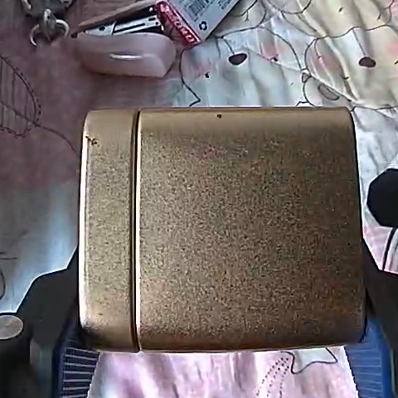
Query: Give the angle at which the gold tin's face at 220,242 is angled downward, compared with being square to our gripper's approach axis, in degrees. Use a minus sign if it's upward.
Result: -35
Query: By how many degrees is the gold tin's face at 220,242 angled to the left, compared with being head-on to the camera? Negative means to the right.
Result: 1
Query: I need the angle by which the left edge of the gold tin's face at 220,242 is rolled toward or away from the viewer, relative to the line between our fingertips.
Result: away from the viewer by 1°
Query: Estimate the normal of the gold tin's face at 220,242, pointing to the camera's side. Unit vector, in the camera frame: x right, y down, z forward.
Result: x=-0.05, y=-0.14, z=-0.99
